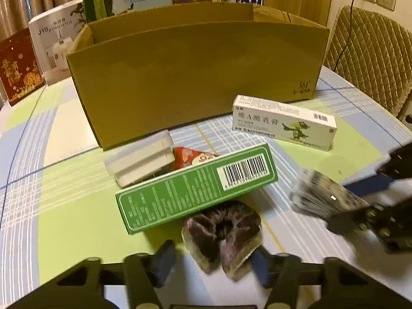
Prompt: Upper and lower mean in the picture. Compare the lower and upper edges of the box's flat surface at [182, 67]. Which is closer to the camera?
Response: upper

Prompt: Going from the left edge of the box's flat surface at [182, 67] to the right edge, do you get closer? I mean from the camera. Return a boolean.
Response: false

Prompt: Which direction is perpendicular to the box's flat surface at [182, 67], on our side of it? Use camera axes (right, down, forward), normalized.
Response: (0.38, 0.67, -0.64)

